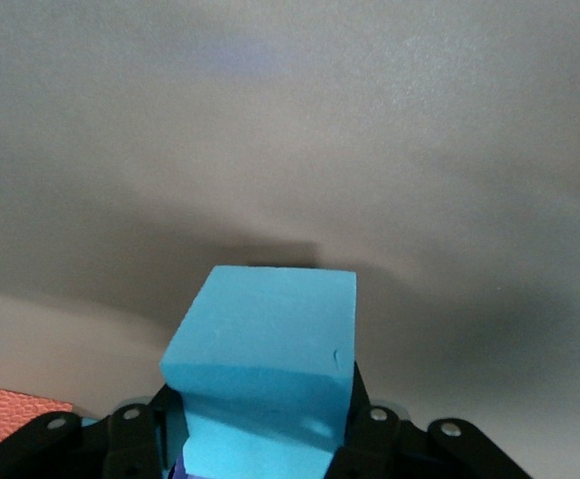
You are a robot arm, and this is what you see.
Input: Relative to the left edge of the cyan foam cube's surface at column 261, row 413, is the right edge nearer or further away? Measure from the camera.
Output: Nearer.
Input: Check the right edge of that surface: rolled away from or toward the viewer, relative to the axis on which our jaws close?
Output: Toward.
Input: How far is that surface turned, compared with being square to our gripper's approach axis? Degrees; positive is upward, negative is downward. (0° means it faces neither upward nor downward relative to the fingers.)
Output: -18
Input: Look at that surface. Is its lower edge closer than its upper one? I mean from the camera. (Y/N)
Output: N
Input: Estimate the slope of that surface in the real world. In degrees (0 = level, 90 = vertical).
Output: 11°.
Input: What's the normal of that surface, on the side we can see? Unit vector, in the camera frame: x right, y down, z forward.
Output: [-0.15, 0.39, -0.91]
